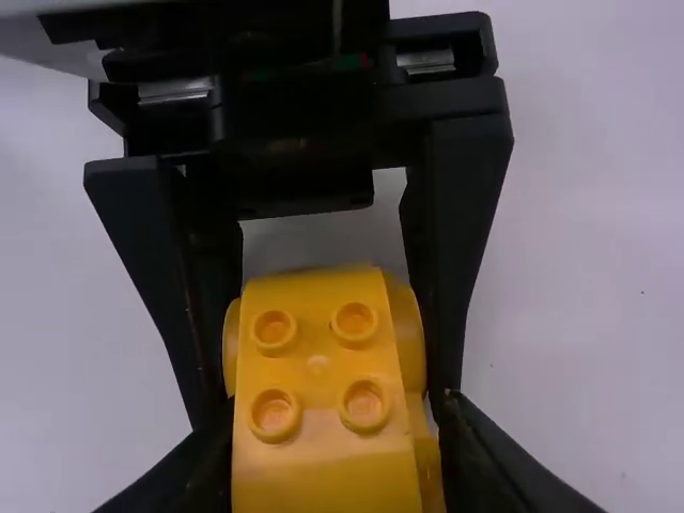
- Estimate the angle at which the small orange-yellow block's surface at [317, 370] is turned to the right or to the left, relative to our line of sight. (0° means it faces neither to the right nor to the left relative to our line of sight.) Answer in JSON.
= {"direction": "left", "degrees": 5}
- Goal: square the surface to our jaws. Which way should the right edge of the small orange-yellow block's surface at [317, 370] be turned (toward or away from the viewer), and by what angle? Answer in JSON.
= {"turn": "away", "degrees": 1}
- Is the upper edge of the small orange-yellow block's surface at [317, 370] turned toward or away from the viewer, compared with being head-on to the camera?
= Away.
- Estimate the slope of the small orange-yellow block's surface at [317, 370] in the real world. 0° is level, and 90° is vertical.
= 2 degrees.
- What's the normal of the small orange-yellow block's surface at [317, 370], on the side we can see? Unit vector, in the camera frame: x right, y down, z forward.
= (-0.03, -0.61, -0.79)
